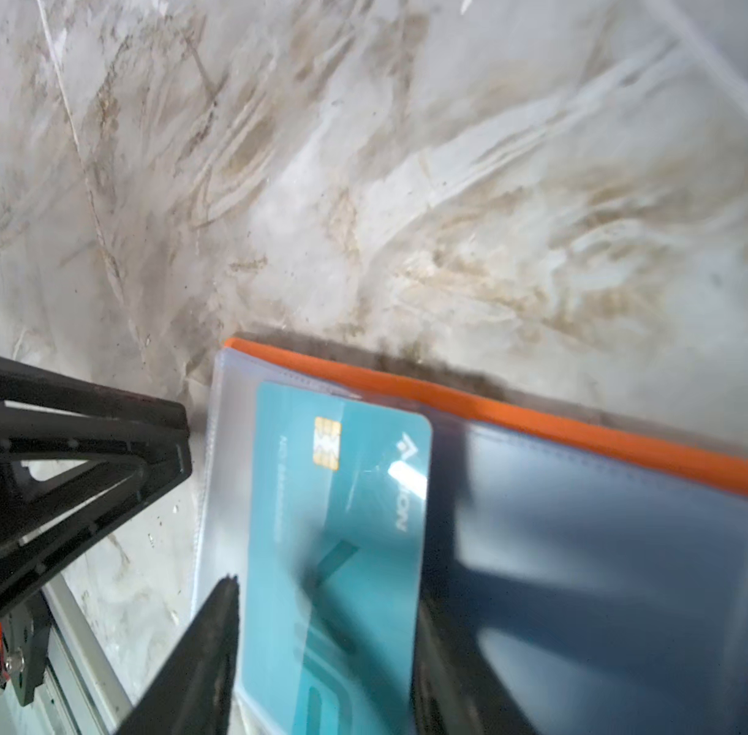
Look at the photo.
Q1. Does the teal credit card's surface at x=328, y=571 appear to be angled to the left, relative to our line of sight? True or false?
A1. True

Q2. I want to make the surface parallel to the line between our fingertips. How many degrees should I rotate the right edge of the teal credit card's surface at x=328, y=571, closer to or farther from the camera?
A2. Turn it 41° farther from the camera

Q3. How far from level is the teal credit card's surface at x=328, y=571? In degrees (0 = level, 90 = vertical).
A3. 1°

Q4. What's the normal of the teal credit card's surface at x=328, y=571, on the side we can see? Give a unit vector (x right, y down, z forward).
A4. [-0.55, 0.03, -0.84]

